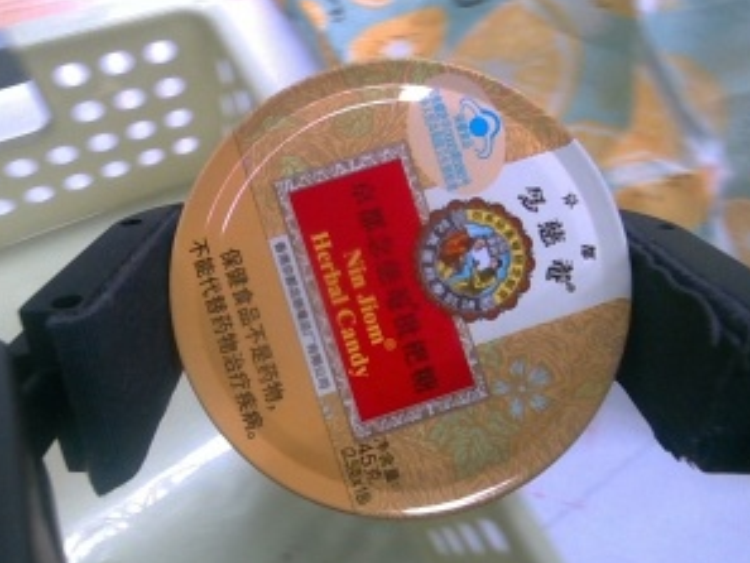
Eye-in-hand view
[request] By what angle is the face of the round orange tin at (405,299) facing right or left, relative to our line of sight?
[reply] right by 8°
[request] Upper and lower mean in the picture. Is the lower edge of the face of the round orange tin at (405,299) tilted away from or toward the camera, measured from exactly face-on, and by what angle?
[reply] toward the camera by 4°
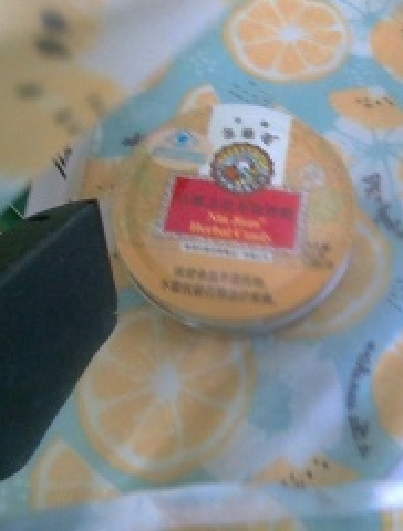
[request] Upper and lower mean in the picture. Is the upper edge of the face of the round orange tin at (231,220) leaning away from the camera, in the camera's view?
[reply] yes
